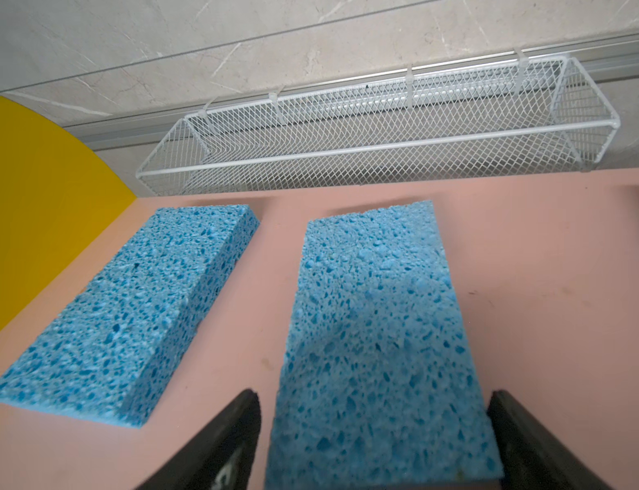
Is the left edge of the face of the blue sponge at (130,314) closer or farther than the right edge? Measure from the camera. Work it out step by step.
Normal (right, down, forward): (-0.31, -0.67, -0.68)
Result: farther

